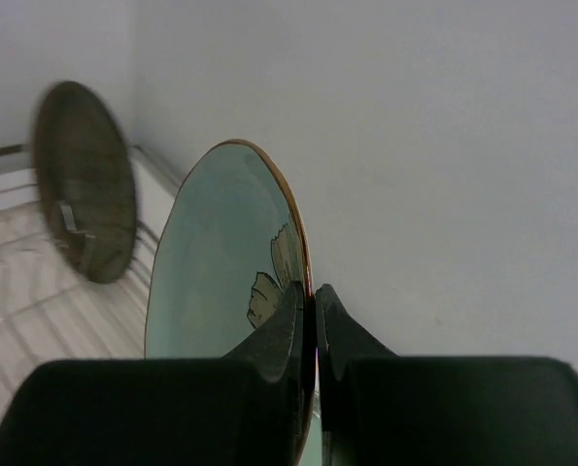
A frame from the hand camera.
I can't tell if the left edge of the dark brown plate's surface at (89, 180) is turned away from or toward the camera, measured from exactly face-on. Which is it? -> Away from the camera.
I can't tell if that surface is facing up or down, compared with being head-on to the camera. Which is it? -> Down.
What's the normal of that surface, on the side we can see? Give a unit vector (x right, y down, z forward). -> x=-0.60, y=0.20, z=-0.78
